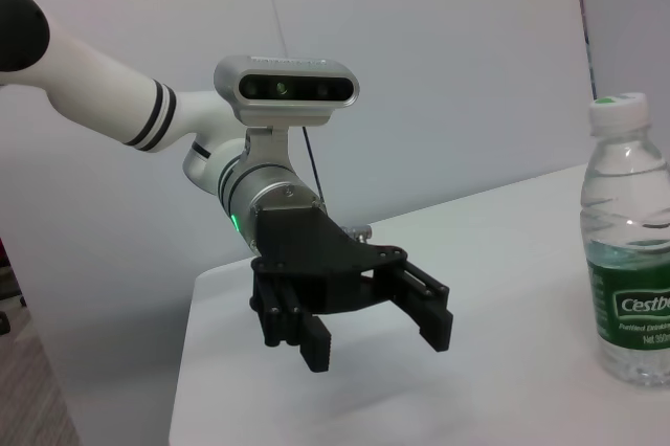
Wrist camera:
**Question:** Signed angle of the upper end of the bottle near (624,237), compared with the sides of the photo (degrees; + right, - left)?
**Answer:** -2

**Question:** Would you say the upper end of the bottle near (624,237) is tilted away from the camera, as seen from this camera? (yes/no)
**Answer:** no

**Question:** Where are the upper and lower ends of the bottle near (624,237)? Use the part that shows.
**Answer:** (618,94) and (629,384)

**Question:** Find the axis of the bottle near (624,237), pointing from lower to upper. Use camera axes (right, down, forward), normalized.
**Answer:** x=-0.10, y=-0.98, z=-0.19

